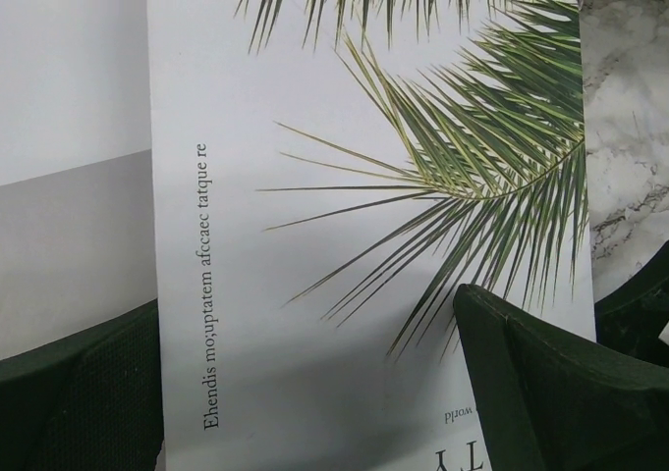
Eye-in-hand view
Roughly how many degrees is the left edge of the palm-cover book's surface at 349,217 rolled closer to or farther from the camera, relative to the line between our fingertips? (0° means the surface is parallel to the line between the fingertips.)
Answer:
18° closer to the camera
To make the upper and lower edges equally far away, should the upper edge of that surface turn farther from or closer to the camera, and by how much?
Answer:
Turn it 6° closer to the camera
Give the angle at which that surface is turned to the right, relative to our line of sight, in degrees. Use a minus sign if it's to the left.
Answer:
19
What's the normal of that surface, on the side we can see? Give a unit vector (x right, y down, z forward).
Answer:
x=0.29, y=-0.06, z=-0.95
